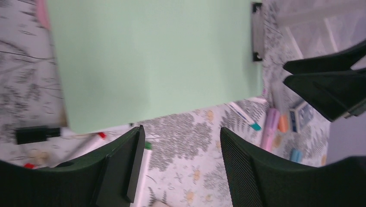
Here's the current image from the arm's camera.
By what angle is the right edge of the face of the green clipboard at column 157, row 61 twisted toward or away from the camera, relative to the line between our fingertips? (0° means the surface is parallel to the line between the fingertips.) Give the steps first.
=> Normal (right, down, forward): [0.56, 0.11, -0.82]
Line between the fingertips: [1.00, 0.00, 0.00]
Result: Away from the camera by 34°.
